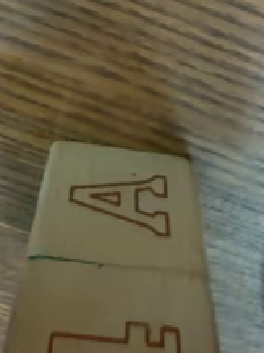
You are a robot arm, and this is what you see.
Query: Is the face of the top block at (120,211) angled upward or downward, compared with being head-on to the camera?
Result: upward
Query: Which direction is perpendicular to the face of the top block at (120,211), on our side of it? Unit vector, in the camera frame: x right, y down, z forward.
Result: x=0.14, y=-0.75, z=-0.65
